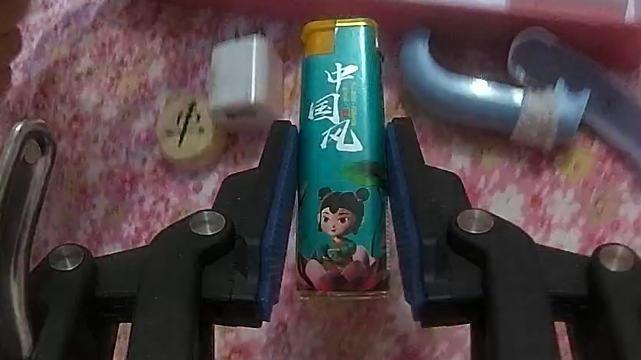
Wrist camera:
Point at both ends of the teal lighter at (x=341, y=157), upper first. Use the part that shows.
(x=341, y=18) and (x=342, y=294)
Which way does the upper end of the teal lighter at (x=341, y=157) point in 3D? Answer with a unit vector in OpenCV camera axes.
[0.01, -0.97, 0.24]
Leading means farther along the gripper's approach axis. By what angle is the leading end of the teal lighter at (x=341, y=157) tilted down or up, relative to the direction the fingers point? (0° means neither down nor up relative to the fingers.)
41° up
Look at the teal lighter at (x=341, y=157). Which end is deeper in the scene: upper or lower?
upper
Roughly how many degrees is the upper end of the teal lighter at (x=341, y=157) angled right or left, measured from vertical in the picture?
0°
